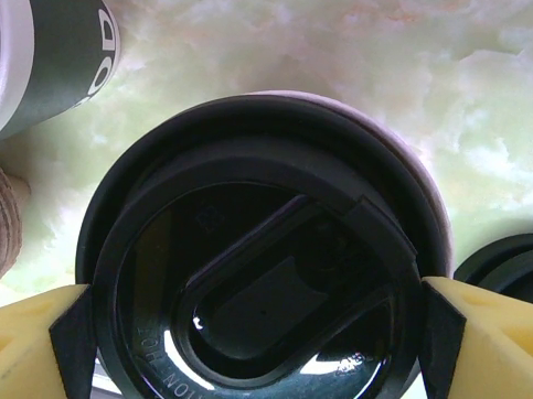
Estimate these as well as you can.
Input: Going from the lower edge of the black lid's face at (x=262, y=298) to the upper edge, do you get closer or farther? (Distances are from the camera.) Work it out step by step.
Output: Normal (right, down, forward): [-0.05, 0.36, -0.93]
Result: Closer.
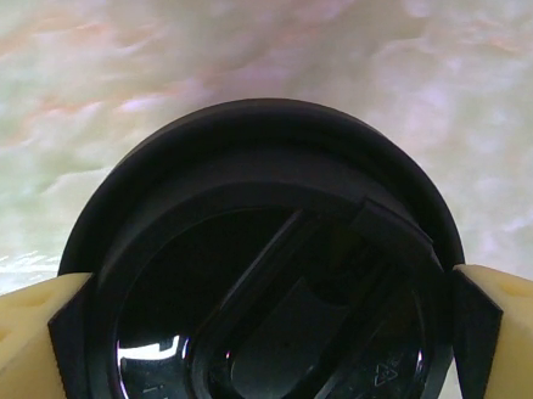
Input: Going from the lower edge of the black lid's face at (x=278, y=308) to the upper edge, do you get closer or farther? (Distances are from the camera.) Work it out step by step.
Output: Normal (right, down, forward): [0.05, 0.38, -0.92]
Result: Closer.
